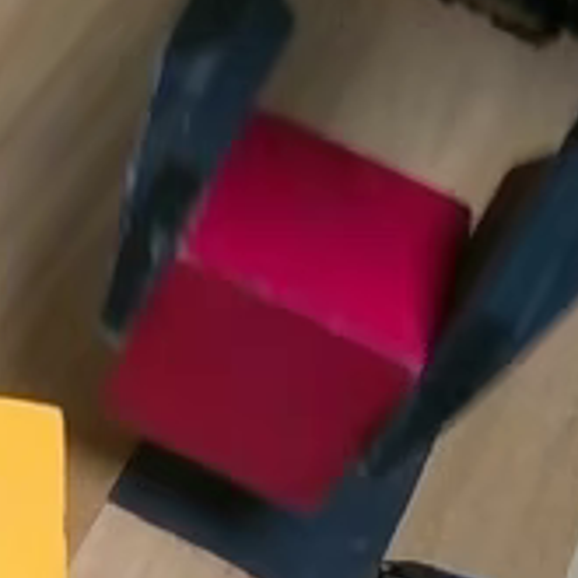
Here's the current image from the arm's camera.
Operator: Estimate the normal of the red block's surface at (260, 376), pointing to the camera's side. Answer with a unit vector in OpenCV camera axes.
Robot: (-0.28, 0.61, -0.74)
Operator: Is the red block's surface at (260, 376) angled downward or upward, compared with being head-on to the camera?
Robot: downward
